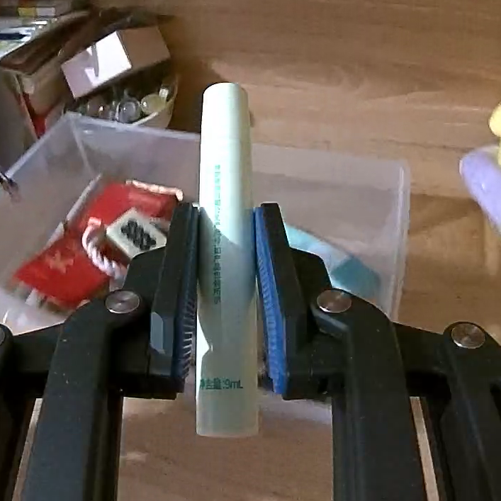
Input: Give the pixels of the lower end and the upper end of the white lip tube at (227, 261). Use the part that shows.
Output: (228, 436) and (224, 83)
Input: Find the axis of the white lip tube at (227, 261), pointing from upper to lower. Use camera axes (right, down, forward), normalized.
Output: [0.04, 0.95, -0.30]
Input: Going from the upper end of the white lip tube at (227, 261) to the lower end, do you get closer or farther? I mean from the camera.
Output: closer
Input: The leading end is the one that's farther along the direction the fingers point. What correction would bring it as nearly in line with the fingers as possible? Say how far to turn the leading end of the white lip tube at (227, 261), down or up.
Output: turn it down by 39°
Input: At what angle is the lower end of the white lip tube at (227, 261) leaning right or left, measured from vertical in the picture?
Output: right by 1°
